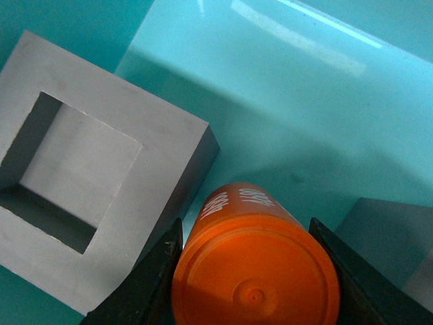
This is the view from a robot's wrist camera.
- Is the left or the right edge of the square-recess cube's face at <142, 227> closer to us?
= Right
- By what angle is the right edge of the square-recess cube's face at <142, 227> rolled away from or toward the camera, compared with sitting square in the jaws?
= 5° toward
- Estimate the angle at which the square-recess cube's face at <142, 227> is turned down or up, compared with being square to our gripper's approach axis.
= 34° up
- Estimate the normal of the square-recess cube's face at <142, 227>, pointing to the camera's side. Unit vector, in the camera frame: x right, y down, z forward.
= [-0.08, -0.08, -0.99]
